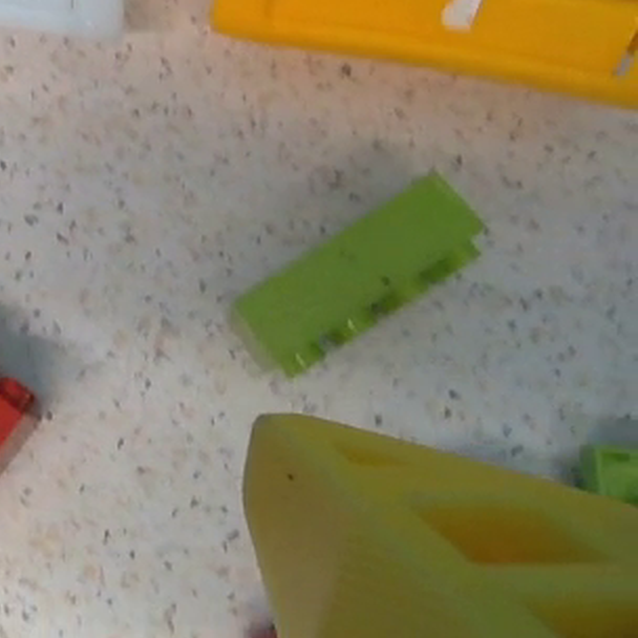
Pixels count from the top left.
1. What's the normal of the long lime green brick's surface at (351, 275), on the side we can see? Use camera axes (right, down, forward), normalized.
[0.15, -0.14, -0.98]
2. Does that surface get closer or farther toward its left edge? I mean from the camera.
closer
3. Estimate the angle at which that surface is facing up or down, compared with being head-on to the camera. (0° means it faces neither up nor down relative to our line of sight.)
11° up
